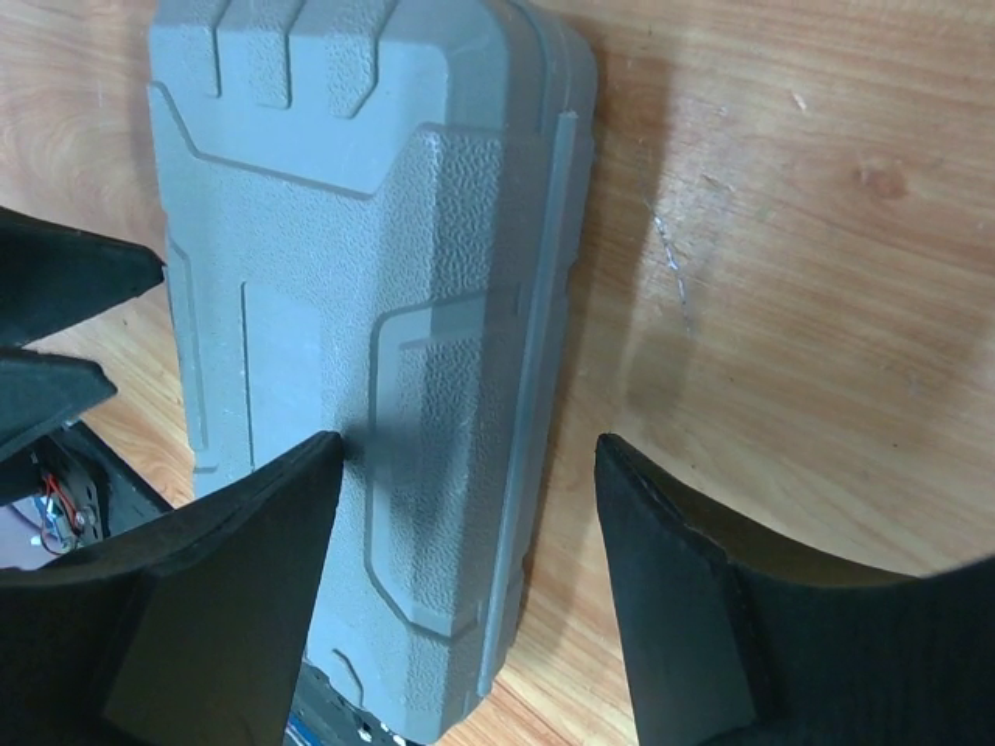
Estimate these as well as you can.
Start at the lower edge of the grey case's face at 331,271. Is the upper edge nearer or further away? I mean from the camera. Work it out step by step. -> Normal (right, down, forward): (-0.58, 0.26, -0.77)
Result: Nearer
